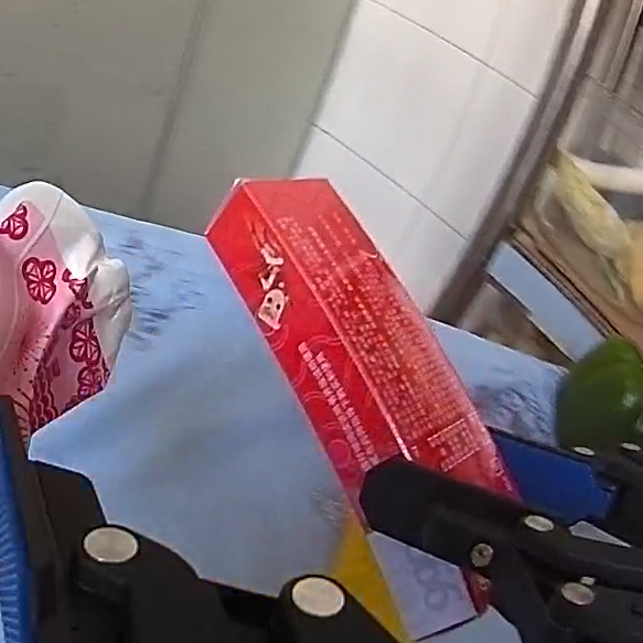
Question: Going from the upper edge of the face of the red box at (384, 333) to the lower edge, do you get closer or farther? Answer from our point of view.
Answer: Closer

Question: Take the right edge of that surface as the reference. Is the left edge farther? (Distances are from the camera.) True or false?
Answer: False

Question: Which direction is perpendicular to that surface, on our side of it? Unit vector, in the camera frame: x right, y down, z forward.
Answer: x=0.55, y=-0.57, z=-0.62

